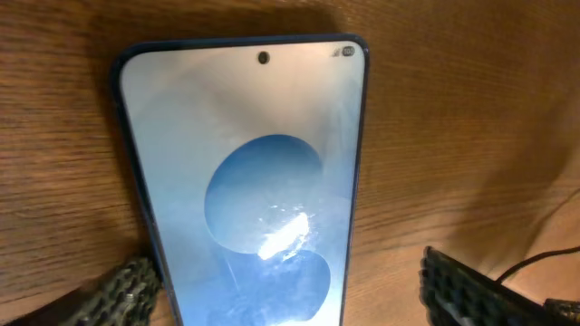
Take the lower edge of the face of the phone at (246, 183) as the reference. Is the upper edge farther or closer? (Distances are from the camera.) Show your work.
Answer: Normal (right, down, forward): x=0.41, y=0.37, z=-0.83
Result: closer
